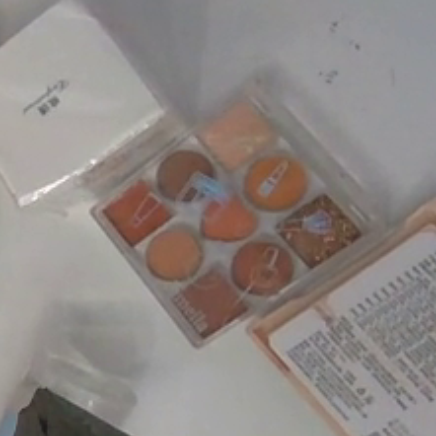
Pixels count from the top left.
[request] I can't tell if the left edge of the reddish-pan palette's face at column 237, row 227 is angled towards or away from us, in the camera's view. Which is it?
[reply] Away.
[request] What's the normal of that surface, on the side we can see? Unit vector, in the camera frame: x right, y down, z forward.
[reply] x=-0.16, y=-0.08, z=-0.98
